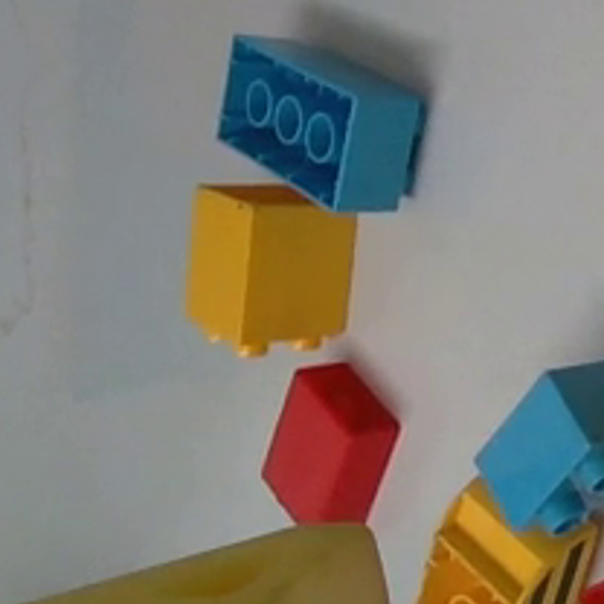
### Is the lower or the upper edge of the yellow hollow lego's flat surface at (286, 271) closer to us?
Upper

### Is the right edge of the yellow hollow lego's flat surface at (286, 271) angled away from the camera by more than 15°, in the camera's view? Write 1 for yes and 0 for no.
1

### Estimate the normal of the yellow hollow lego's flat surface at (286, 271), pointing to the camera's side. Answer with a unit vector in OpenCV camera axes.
x=0.48, y=0.26, z=-0.84

